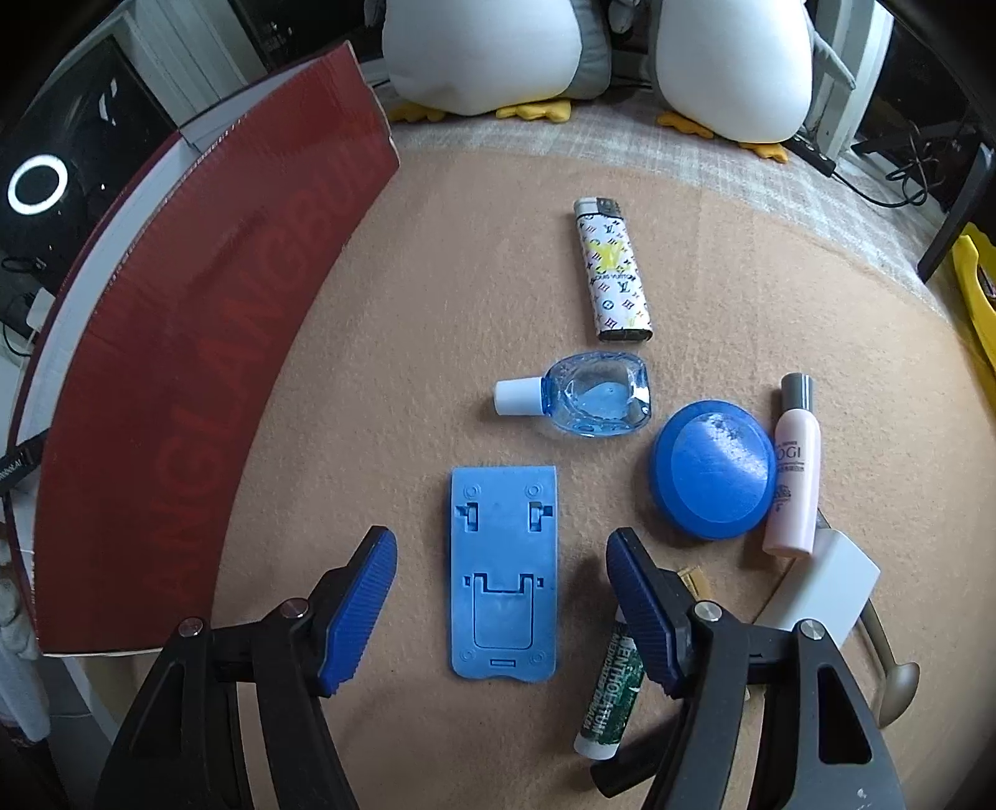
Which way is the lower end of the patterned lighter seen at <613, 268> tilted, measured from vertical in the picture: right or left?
right
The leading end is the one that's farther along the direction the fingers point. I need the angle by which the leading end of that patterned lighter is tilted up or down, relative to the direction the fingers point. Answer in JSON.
{"direction": "up", "degrees": 58}
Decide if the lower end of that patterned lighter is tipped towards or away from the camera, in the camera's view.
towards
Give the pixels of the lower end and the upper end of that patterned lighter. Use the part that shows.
<629, 343> and <593, 195>
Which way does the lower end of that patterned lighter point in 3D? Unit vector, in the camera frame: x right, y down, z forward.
(0.02, 0.93, -0.36)
